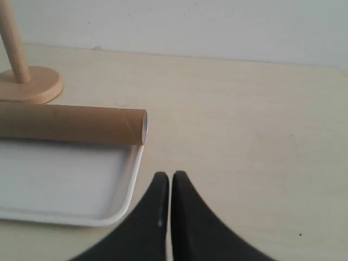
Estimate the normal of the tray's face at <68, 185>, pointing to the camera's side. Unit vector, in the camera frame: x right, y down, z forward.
[0.06, -0.78, -0.63]

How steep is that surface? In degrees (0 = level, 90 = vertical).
0°.

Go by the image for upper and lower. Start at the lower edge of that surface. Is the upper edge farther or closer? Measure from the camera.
Farther.

